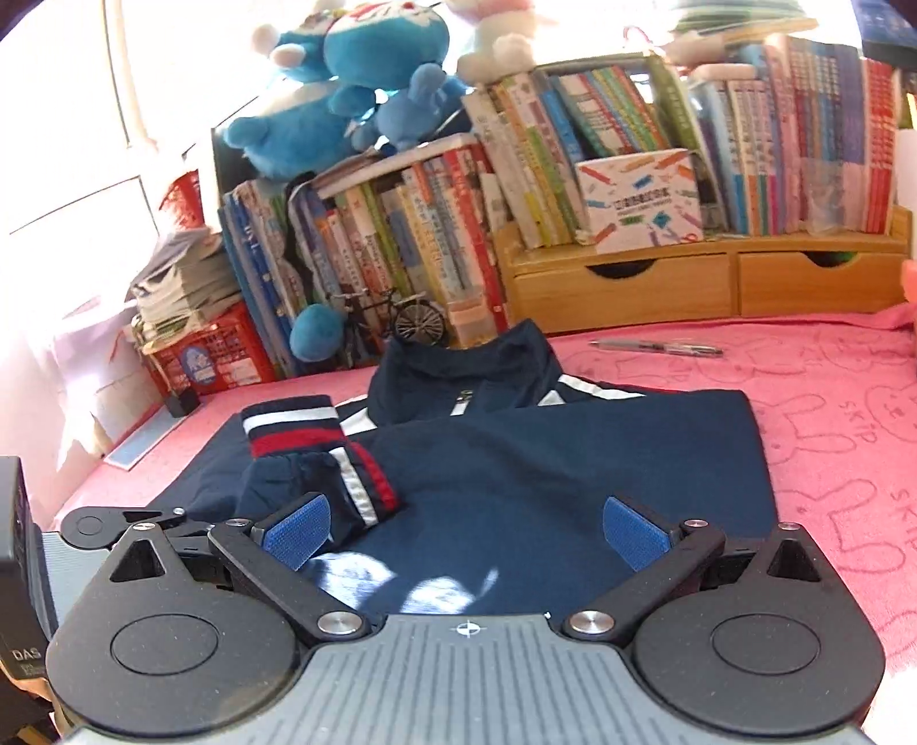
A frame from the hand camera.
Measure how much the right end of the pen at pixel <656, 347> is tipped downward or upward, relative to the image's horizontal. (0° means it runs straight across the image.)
down by 5°
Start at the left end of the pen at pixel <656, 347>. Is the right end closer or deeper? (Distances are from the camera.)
closer
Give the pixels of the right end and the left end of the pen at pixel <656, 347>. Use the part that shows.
<723, 353> and <589, 342>
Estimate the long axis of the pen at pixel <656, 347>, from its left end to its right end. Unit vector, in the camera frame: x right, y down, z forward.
x=0.77, y=0.08, z=-0.63
